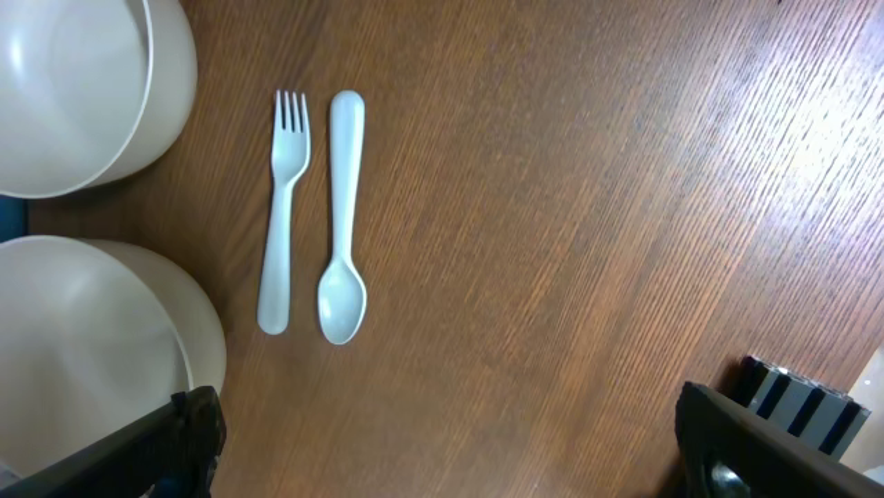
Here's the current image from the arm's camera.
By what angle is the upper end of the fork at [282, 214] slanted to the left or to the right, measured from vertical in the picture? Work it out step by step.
Ends: upper [295, 92]; lower [269, 334]
Result: 6° right
